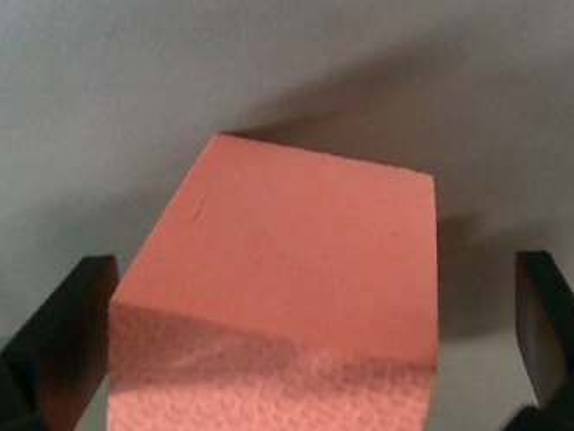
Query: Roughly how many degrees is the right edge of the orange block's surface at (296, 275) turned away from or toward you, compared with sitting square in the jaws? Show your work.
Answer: Normal (right, down, forward): x=0.11, y=-0.79, z=-0.60
Line between the fingertips: x=0.99, y=0.00, z=-0.11
Result: away by 10°
